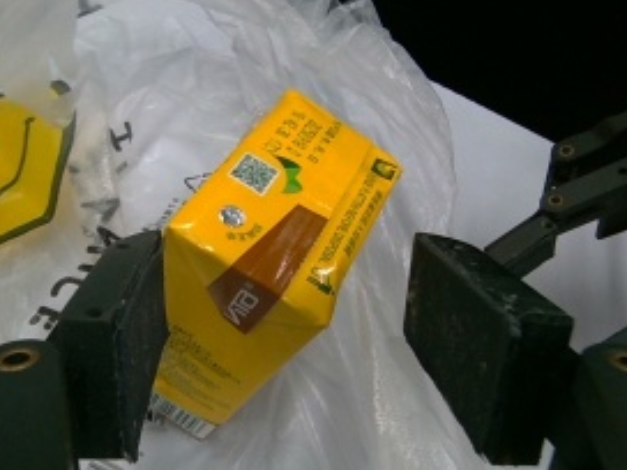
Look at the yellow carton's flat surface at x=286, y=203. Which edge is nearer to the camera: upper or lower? lower
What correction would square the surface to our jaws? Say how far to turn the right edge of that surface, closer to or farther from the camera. turn it closer to the camera by 15°
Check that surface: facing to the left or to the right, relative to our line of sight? right
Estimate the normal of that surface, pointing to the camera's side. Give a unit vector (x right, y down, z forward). [0.38, -0.53, -0.76]
